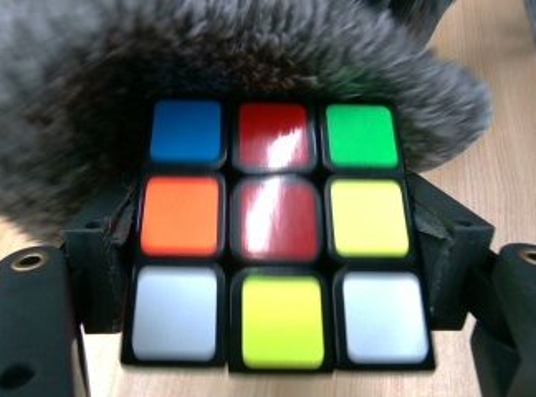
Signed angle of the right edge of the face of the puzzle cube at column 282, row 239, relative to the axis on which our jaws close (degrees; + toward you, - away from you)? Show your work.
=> Normal (right, down, forward): (0.06, -0.37, -0.93)
Line between the fingertips: (1.00, 0.00, 0.08)
Result: 1
